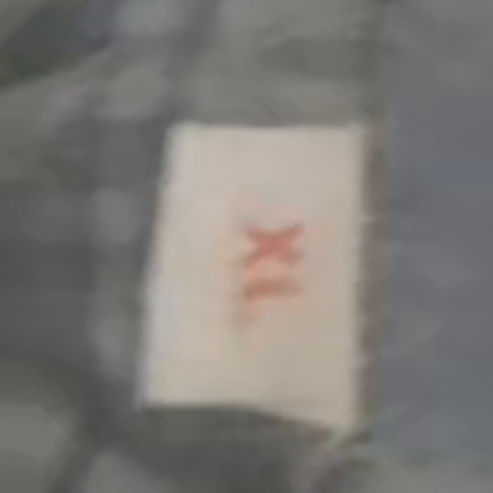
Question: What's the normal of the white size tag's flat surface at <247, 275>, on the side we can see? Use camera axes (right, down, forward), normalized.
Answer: x=-0.44, y=0.20, z=-0.88

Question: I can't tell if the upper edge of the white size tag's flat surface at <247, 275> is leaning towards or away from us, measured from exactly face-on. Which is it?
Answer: towards

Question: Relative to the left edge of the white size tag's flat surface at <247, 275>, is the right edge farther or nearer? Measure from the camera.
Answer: nearer

